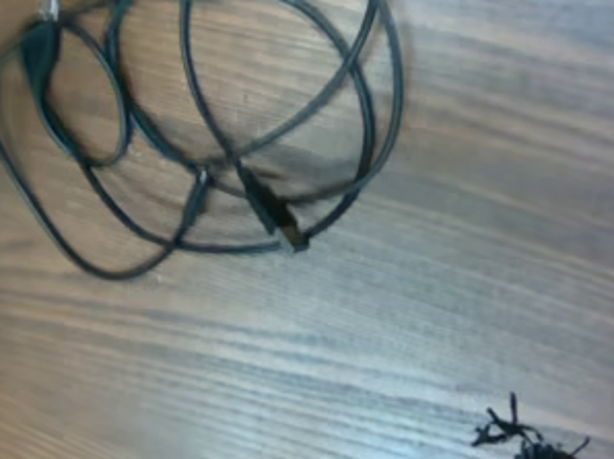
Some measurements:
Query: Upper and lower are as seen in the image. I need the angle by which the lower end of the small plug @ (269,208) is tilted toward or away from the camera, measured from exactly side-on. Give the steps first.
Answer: Ends: lower (301,251); upper (238,165)
Axis, upper to lower (right, down, forward): [0.56, 0.75, -0.35]
Result: Toward the camera by 24°.
